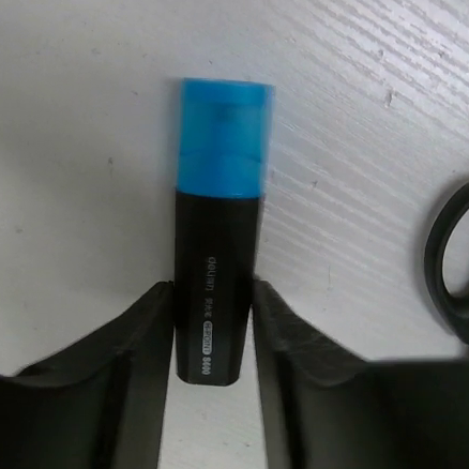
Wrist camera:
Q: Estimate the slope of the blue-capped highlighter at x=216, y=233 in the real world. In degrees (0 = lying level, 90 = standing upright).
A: 0 degrees
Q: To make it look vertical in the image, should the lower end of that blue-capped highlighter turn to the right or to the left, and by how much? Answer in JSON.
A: {"turn": "right", "degrees": 3}
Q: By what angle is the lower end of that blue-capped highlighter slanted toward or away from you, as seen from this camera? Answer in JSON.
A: {"direction": "away", "degrees": 23}
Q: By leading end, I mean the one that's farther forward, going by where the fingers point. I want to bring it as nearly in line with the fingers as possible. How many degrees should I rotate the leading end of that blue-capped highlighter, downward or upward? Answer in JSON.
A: {"turn": "down", "degrees": 60}
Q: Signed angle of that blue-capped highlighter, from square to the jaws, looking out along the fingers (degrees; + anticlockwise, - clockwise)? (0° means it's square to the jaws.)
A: -4
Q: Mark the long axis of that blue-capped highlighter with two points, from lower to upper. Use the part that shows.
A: x=209, y=384 and x=224, y=80
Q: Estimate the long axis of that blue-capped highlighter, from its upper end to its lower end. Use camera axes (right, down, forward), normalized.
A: x=-0.06, y=0.94, z=0.34
